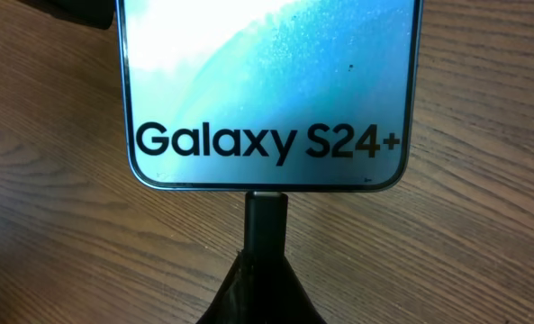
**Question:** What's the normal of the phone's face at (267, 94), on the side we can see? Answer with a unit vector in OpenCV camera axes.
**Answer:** (-0.04, 0.17, -0.99)

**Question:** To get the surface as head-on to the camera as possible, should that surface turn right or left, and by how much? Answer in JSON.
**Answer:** {"turn": "right", "degrees": 2}

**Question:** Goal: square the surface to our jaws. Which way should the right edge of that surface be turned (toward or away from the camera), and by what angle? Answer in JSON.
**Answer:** {"turn": "away", "degrees": 1}

